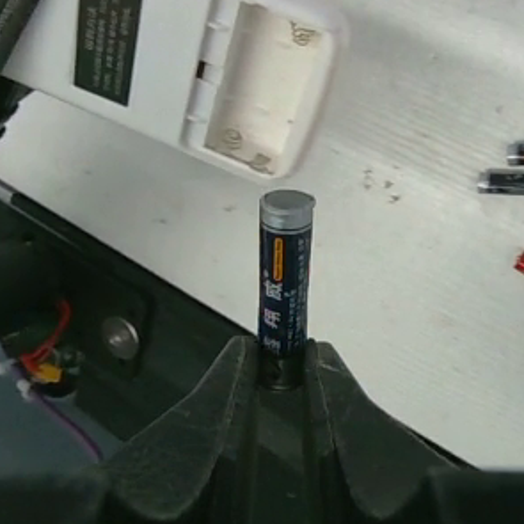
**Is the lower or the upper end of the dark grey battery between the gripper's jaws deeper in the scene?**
the lower end

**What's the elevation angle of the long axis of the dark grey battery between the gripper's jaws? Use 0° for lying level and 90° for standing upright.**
15 degrees

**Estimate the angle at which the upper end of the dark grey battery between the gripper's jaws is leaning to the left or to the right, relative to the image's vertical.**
to the right by 3 degrees

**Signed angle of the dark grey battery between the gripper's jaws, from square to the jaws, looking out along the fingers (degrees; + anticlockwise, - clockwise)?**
-2

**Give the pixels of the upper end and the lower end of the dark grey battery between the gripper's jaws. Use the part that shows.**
288,190 and 279,388

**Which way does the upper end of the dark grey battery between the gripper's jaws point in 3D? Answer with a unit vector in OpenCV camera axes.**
(0.01, -0.79, -0.62)

